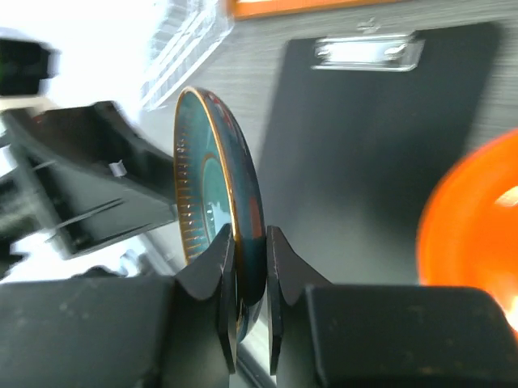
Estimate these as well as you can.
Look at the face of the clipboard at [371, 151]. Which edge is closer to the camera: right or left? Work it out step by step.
Normal (right, down, forward): x=-0.78, y=-0.03, z=-0.62
Result: right
